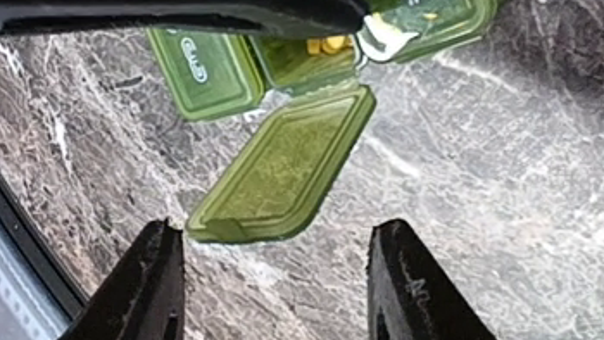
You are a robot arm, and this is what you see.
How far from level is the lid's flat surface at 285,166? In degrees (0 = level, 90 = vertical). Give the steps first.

Normal (right, down, forward): [-0.45, -0.78, -0.44]
Up: [-0.53, 0.45, -0.72]
Result: 78 degrees

